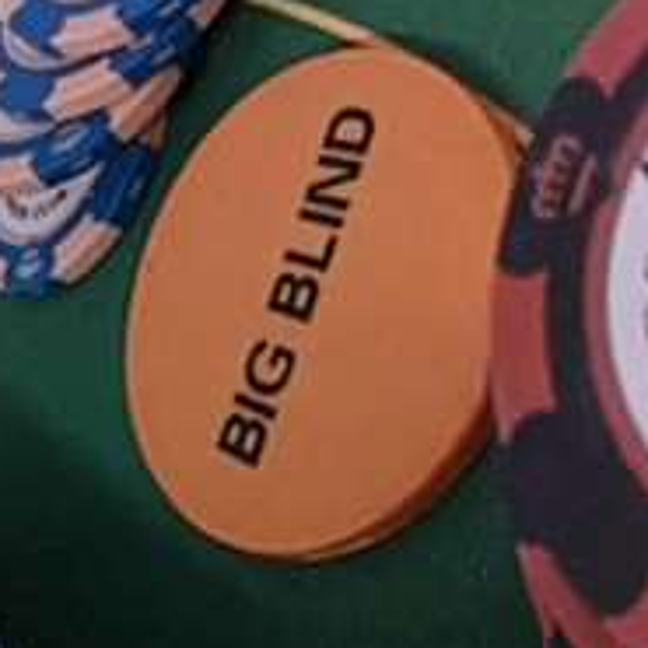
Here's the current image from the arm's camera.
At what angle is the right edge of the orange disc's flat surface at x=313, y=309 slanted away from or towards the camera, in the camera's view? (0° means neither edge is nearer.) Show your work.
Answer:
Normal (right, down, forward): (-0.64, -0.24, -0.73)
Result: 42° towards the camera.
